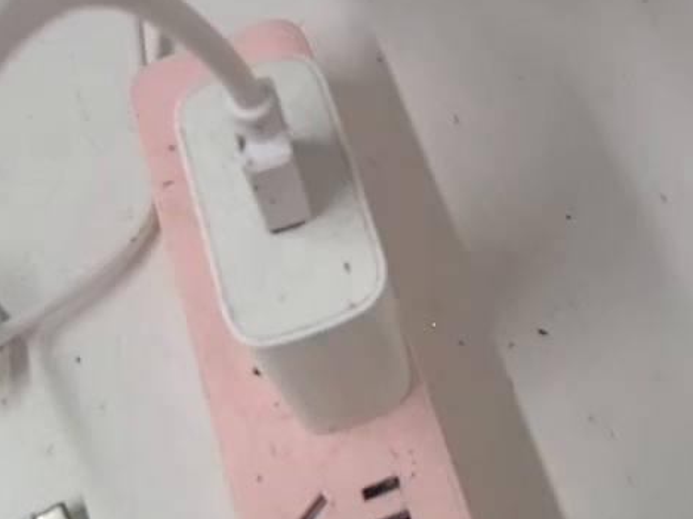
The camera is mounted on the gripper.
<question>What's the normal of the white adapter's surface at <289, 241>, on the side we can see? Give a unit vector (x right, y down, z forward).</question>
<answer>x=-0.13, y=-0.34, z=-0.93</answer>
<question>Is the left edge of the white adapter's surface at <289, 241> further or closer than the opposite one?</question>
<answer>Further.</answer>
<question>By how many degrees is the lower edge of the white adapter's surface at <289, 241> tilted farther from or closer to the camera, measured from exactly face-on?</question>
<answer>Closer by 21 degrees.</answer>
